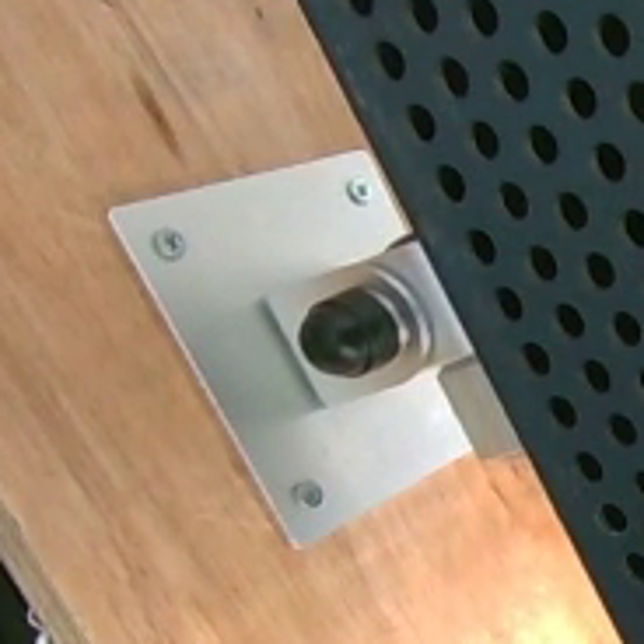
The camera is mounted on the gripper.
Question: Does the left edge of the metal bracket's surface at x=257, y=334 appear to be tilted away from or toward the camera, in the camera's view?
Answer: toward

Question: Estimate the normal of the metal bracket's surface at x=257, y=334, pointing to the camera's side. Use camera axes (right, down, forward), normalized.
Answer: x=0.64, y=-0.30, z=-0.71

